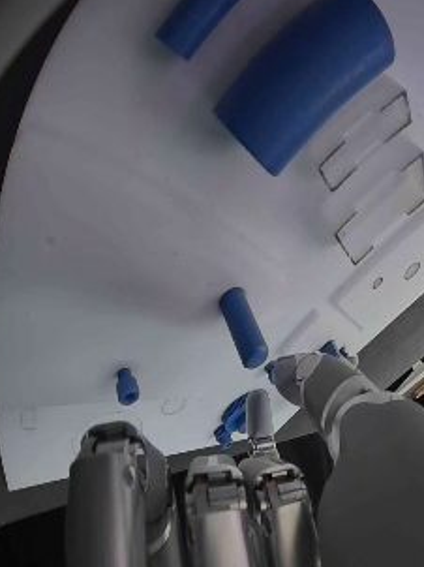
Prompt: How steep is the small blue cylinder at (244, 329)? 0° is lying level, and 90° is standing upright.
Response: 87°.

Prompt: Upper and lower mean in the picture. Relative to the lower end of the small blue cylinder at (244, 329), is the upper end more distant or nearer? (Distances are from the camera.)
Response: More distant.

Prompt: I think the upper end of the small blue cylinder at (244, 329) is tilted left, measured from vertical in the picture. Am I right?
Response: Yes.

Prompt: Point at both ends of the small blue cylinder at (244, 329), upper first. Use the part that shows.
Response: (228, 291) and (259, 365)

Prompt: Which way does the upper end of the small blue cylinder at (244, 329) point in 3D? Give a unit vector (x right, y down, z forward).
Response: (-0.31, -0.67, 0.67)

